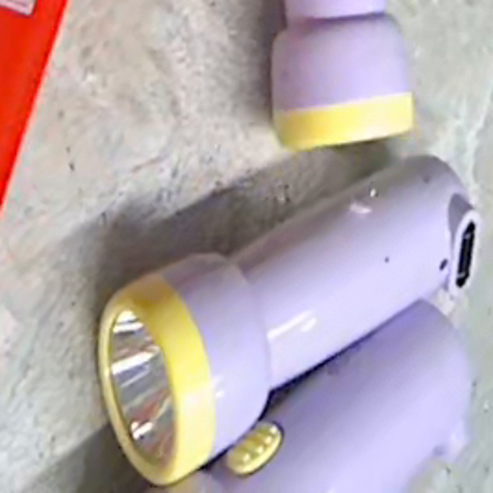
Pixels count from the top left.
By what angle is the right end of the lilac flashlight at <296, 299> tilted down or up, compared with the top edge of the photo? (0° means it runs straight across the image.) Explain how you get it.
Ends: right <468, 193>; left <107, 415>
Result: Up by 32 deg.
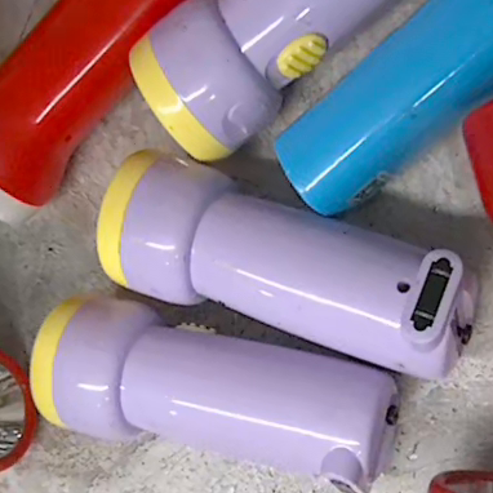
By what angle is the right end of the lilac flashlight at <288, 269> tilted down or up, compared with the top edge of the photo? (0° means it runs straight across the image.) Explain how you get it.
Ends: right <470, 331>; left <101, 205>
Result: Down by 19 deg.
